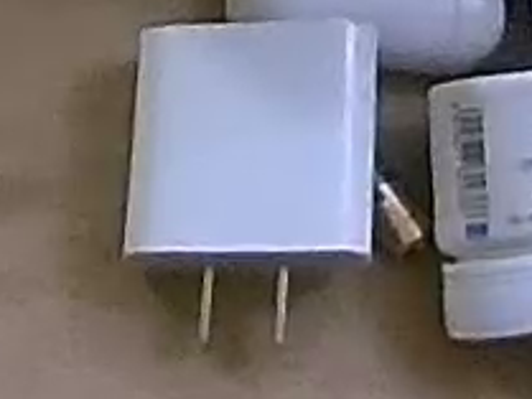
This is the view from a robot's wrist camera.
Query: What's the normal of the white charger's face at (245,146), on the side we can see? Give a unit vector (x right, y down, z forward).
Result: [0.17, -0.18, -0.97]
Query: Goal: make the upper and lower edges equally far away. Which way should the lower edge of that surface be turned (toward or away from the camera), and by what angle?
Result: Turn it 12 degrees away from the camera
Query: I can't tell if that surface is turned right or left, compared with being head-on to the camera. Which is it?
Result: Right
